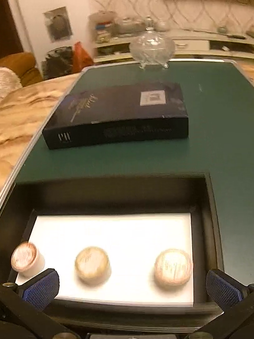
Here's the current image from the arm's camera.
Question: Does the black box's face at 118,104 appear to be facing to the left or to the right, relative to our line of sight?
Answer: left

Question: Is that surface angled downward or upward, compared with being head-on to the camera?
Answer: up

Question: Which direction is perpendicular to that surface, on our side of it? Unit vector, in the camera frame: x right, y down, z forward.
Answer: x=-0.15, y=-0.73, z=-0.67

